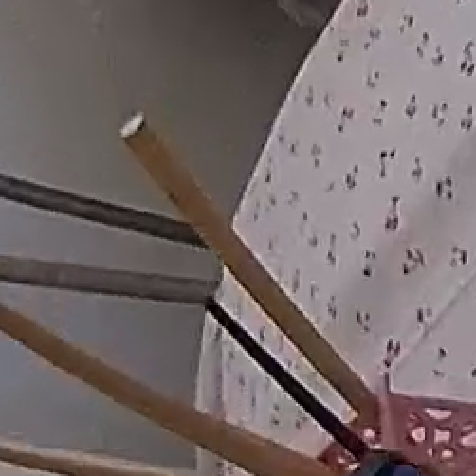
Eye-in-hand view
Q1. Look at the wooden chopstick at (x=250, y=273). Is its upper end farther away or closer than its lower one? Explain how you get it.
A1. Ends: upper (x=128, y=120); lower (x=381, y=418)
Axis, lower to upper (right, down, forward): x=-0.59, y=-0.68, z=-0.44
Result: Closer.

